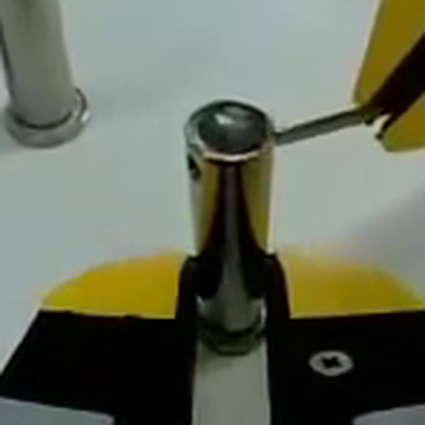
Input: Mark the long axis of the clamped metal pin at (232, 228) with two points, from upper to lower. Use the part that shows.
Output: (231, 101) and (232, 354)
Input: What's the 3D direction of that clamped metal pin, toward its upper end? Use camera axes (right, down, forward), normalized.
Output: (-0.02, -0.68, -0.74)
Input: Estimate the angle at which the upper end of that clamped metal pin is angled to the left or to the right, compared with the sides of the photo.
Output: 0°
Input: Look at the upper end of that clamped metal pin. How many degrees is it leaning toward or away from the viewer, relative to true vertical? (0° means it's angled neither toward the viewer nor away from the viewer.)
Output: 5° away
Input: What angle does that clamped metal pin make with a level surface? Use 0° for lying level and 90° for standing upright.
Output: 85°
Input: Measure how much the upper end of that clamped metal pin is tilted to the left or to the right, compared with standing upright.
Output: 1° left
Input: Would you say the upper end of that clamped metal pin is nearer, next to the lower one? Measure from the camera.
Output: yes
